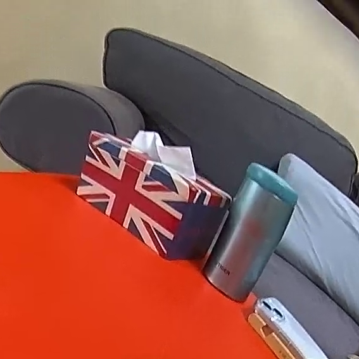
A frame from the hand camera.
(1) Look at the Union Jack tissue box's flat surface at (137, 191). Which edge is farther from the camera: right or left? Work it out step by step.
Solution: Normal (right, down, forward): x=-0.52, y=-0.06, z=-0.85
Result: Left
